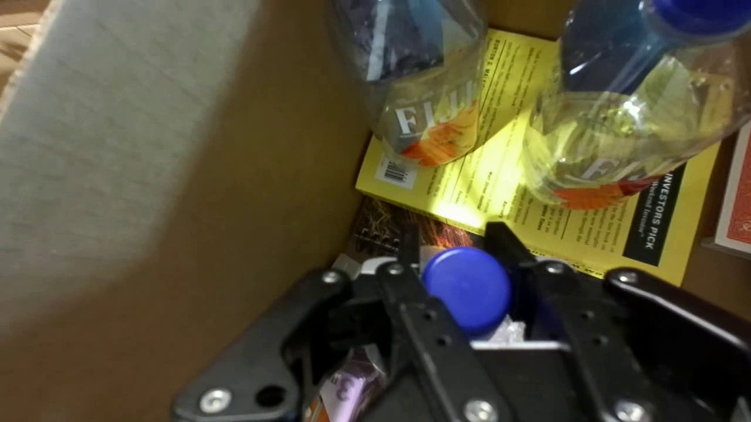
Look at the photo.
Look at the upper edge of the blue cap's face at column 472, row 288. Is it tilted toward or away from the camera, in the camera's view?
Away from the camera
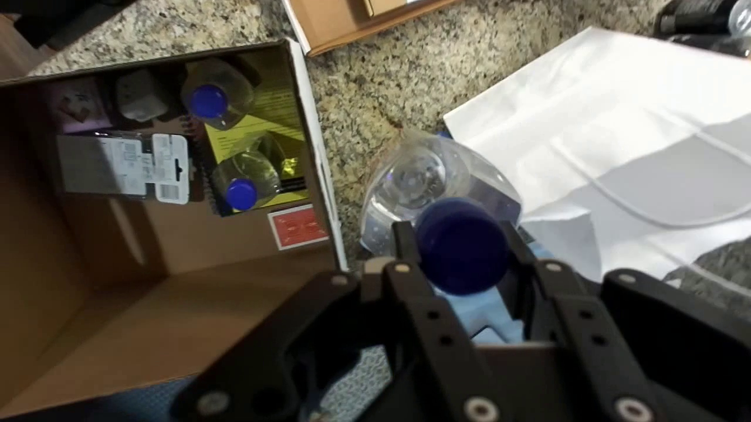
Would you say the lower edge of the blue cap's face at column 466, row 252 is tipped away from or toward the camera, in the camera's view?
Away from the camera
